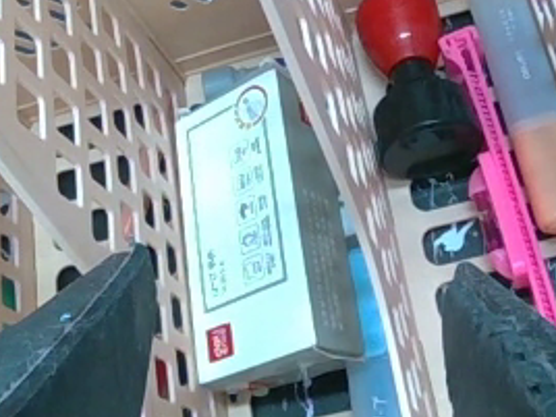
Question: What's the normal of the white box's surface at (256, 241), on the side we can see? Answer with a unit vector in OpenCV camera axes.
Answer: x=-0.62, y=-0.22, z=-0.75

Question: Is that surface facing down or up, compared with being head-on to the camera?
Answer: Up.

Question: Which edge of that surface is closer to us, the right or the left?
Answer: The right edge.

